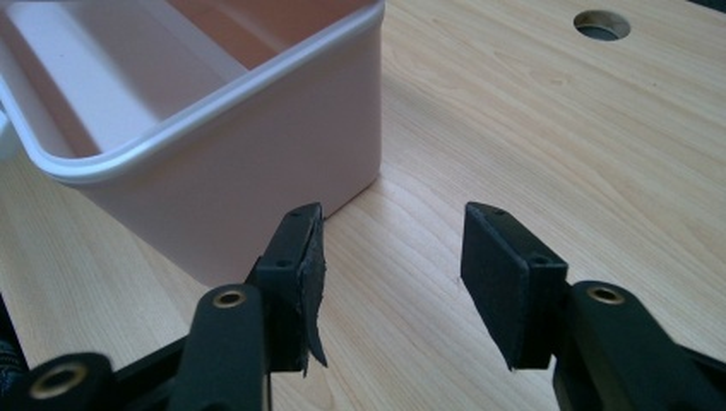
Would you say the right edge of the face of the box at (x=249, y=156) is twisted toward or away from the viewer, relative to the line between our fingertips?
Away.
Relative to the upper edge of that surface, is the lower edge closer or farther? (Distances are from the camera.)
Farther.
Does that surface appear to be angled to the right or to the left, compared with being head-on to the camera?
Right.
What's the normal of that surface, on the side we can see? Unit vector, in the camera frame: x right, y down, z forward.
(0.66, 0.63, -0.40)
